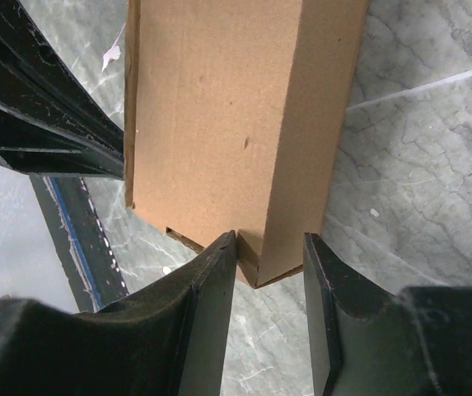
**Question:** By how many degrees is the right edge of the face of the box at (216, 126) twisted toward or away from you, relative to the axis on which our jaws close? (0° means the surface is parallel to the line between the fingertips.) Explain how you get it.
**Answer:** Normal (right, down, forward): x=-0.70, y=0.16, z=-0.70
Line between the fingertips: x=0.99, y=0.00, z=-0.14
Result: toward me by 36 deg

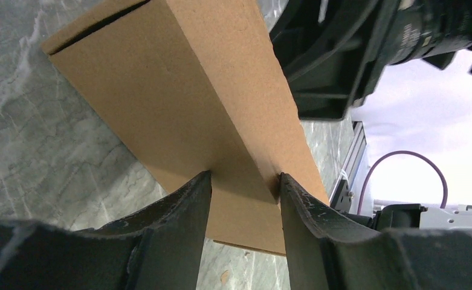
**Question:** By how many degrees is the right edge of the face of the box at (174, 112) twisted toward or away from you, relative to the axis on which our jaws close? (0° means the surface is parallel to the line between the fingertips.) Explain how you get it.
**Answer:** Normal (right, down, forward): x=-0.42, y=0.66, z=-0.63
Line between the fingertips: x=1.00, y=0.01, z=-0.08
Result: toward me by 21 deg

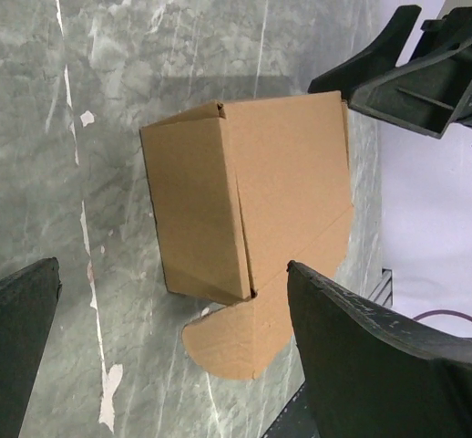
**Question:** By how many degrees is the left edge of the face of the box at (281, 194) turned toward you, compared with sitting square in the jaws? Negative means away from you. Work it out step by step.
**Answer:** Normal (right, down, forward): x=0.85, y=-0.02, z=-0.52
Line between the fingertips: x=0.99, y=0.01, z=0.12
Result: 51

